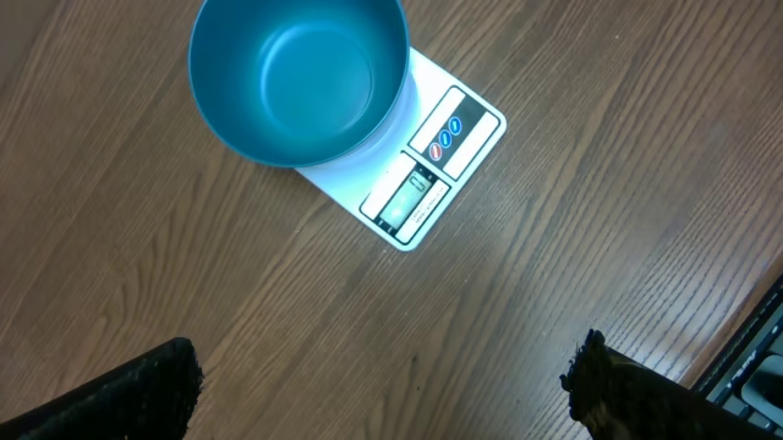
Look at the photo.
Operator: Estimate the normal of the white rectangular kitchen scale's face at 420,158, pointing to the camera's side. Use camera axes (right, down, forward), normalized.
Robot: x=-0.07, y=0.03, z=-1.00
